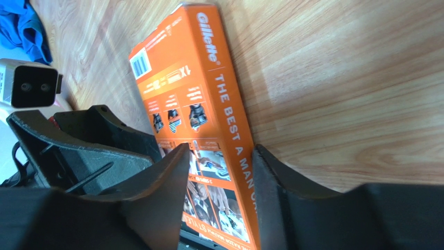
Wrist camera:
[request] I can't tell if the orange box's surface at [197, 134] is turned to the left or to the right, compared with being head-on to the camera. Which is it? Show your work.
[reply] Normal (right, down, forward): x=-0.69, y=0.32, z=-0.64
Result: left
